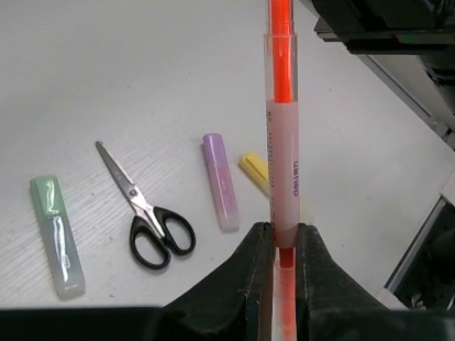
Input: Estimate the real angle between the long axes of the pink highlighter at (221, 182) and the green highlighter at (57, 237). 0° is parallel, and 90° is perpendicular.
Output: 6 degrees
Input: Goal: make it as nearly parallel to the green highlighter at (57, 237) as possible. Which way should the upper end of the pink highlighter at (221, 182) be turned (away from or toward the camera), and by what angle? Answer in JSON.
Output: {"turn": "toward", "degrees": 1}
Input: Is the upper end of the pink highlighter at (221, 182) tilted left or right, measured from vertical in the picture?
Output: left
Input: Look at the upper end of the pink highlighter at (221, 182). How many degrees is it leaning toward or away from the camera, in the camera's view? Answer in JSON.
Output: {"direction": "away", "degrees": 18}
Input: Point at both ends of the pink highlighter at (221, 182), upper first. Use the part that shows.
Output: (209, 133) and (232, 231)
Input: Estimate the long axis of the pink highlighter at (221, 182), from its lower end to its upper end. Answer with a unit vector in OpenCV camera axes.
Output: [-0.22, -0.92, 0.32]
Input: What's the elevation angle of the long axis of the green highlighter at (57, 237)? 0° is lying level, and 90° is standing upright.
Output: 5 degrees
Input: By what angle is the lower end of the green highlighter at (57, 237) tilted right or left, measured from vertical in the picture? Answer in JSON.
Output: {"direction": "right", "degrees": 15}
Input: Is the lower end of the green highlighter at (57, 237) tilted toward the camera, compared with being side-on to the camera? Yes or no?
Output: yes
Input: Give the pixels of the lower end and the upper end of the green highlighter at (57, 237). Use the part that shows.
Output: (73, 298) and (41, 176)
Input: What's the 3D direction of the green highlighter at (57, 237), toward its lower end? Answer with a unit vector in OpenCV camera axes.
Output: [0.32, 0.89, -0.31]
